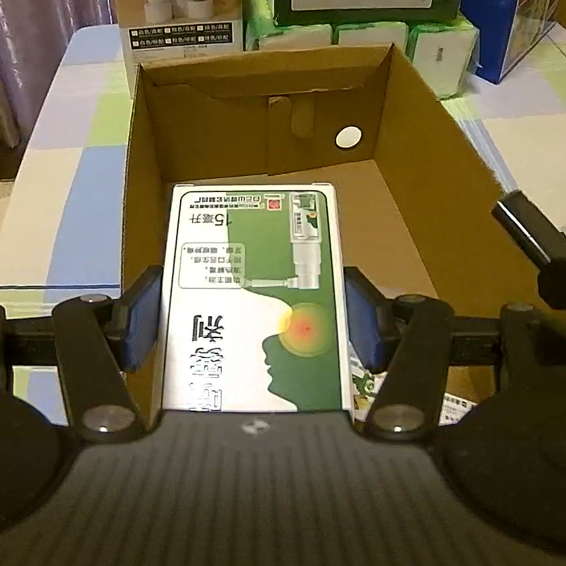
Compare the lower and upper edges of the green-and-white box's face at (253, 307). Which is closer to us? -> The lower edge
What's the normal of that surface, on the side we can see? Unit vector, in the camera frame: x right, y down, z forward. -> [0.04, -0.42, -0.91]
